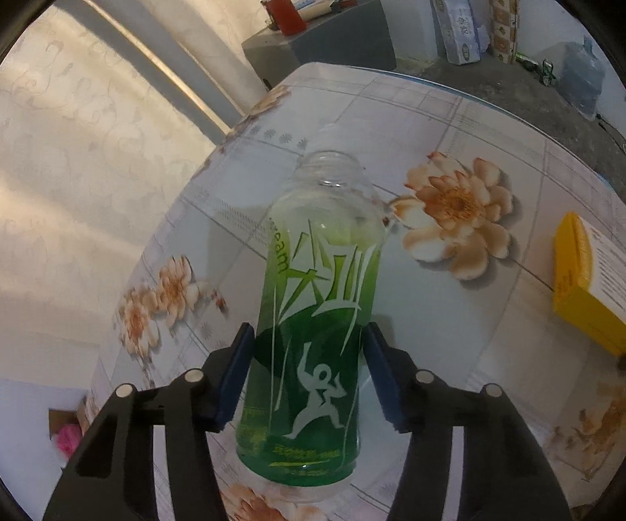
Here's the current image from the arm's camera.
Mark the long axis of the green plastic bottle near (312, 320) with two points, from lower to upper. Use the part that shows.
(291, 485) and (329, 151)

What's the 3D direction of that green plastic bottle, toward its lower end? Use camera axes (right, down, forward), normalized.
x=-0.11, y=0.94, z=-0.31

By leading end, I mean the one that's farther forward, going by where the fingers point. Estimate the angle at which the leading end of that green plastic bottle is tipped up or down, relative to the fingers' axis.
59° up.

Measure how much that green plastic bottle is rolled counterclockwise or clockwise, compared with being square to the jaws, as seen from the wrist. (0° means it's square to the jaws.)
8° clockwise.

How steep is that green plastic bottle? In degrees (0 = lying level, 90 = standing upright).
2°.

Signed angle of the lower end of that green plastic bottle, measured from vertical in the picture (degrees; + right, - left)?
-7

